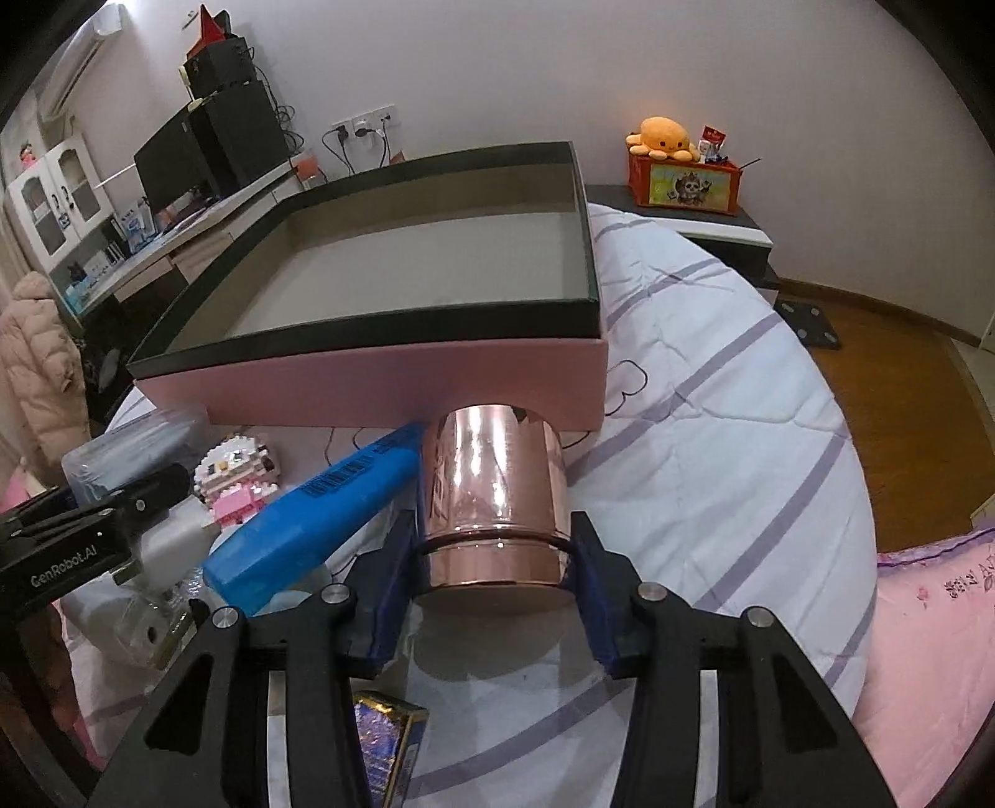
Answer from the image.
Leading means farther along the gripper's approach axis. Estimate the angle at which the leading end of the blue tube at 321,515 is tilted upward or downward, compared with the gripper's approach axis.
10° upward.
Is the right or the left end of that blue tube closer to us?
The left end.
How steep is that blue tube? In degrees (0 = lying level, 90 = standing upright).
30°.
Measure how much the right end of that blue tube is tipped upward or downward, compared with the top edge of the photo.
37° upward.
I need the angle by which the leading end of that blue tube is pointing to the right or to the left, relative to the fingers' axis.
26° to the right.
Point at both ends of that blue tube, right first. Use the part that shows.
429,436 and 216,595
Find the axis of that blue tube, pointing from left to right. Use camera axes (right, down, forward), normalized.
[0.41, -0.33, 0.85]
